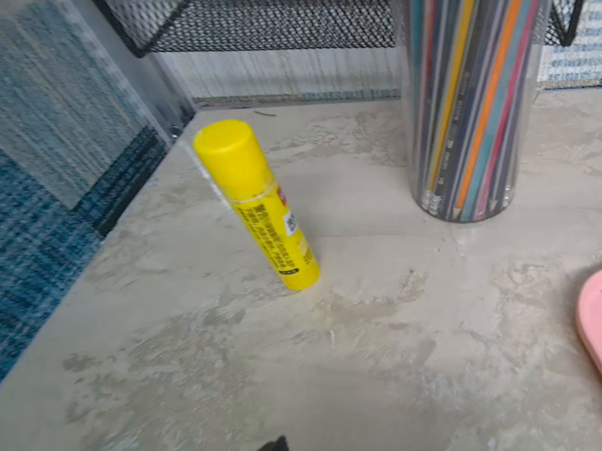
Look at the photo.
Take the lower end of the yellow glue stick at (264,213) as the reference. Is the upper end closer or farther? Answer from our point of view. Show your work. Ends: upper (212,124); lower (308,287)
Axis, lower to upper (right, down, forward): x=-0.33, y=-0.71, z=-0.62
Result: closer
